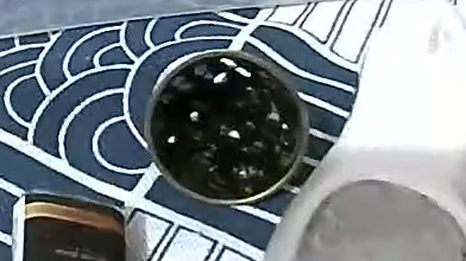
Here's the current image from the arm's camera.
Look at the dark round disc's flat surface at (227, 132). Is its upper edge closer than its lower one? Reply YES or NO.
YES
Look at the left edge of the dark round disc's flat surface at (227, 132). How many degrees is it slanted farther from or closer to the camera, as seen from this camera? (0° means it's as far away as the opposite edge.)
Closer by 2 deg
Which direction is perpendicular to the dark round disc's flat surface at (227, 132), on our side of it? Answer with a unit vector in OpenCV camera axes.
(0.04, 0.37, -0.93)
